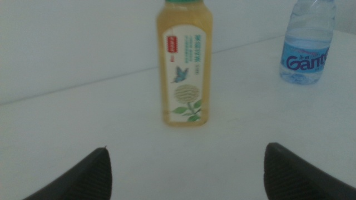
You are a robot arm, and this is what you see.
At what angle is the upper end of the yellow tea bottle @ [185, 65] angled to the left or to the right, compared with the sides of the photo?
1° to the left
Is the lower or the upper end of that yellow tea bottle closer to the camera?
the upper end
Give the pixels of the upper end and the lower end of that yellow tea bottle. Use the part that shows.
[184, 0] and [185, 125]
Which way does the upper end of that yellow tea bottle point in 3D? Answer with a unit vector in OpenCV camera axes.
(-0.02, -0.89, -0.45)
